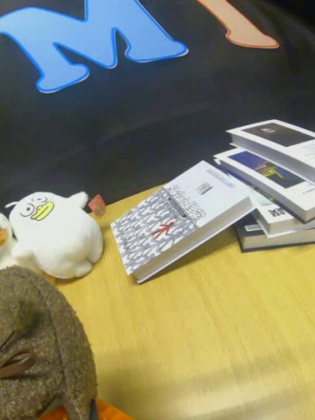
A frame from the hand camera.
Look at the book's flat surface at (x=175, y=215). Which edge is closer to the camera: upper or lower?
lower
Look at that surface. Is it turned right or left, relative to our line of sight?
left
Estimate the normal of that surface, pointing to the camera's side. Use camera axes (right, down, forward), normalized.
(-0.54, -0.65, -0.54)
